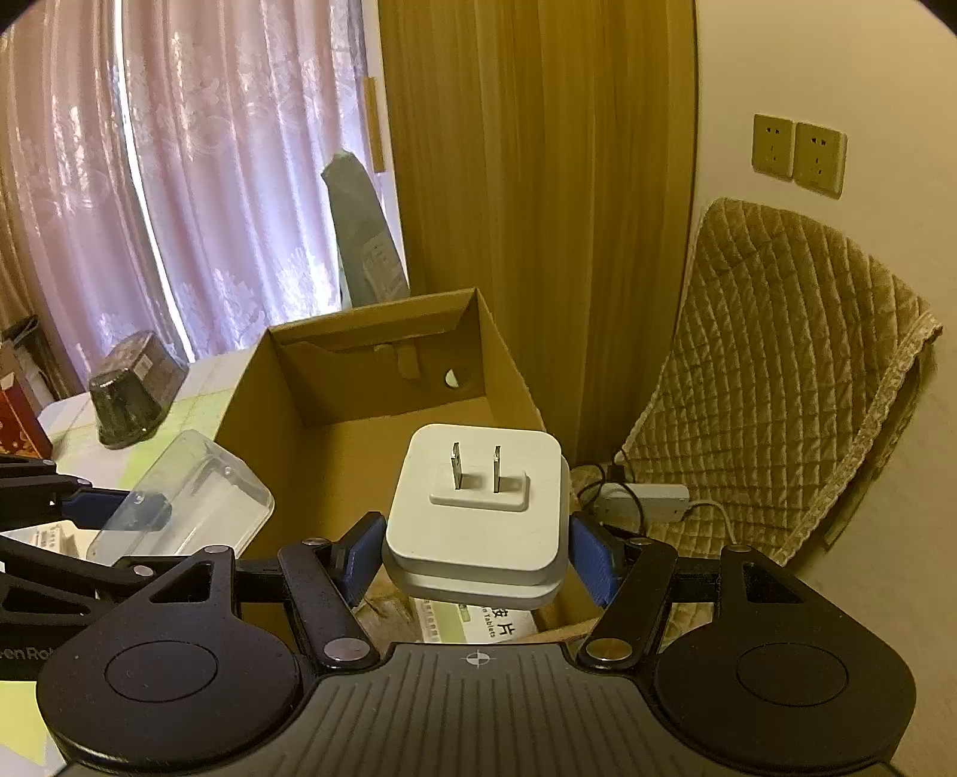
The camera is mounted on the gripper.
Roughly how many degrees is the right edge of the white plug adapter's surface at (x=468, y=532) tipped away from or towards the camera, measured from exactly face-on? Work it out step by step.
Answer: Normal (right, down, forward): [-0.08, -0.72, -0.69]
Result: Towards the camera by 6 deg
